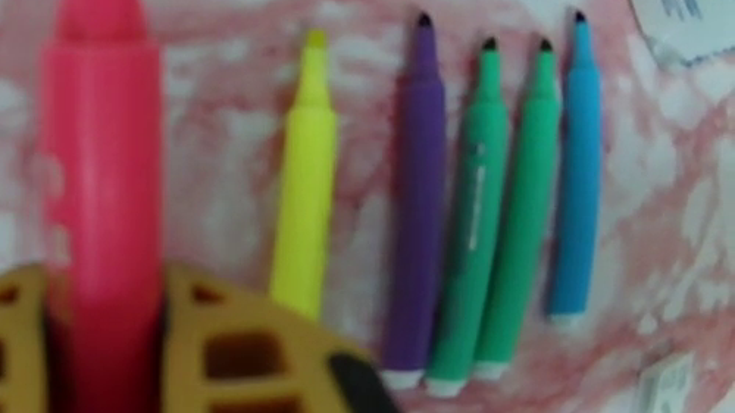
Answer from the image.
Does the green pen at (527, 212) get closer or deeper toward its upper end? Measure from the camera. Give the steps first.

Ends: upper (545, 40); lower (484, 378)
Axis, lower to upper (right, down, forward): [0.21, -0.96, 0.17]
Result: Deeper.

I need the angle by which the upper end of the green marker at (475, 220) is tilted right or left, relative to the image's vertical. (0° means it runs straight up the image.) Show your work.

Ends: upper (486, 39); lower (441, 396)
Result: 7 degrees right.

